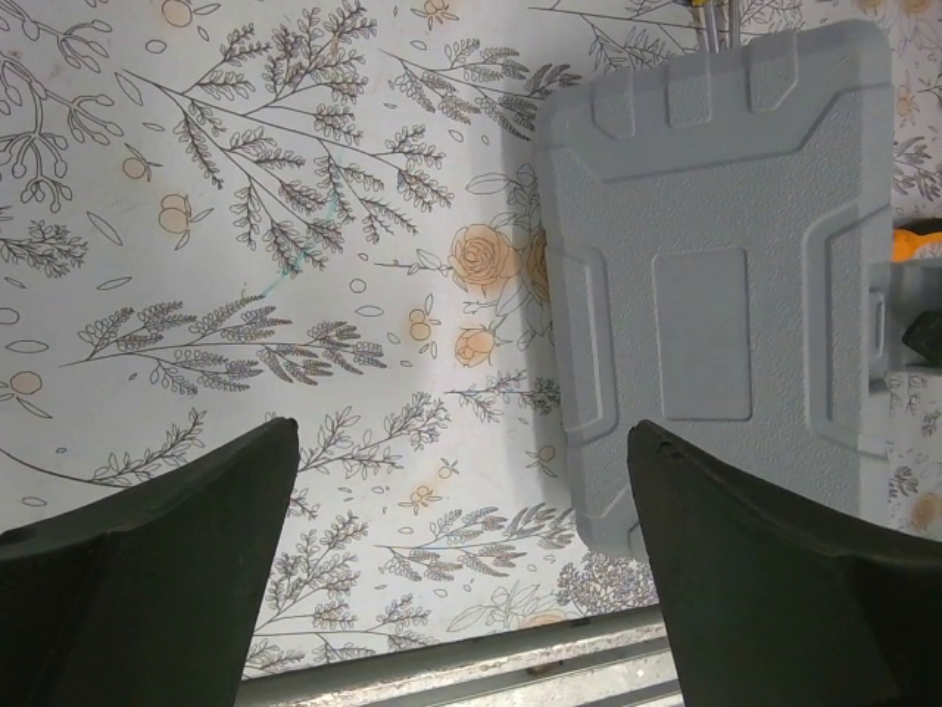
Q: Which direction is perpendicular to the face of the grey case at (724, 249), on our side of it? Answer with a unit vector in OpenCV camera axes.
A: [-0.44, 0.23, -0.87]
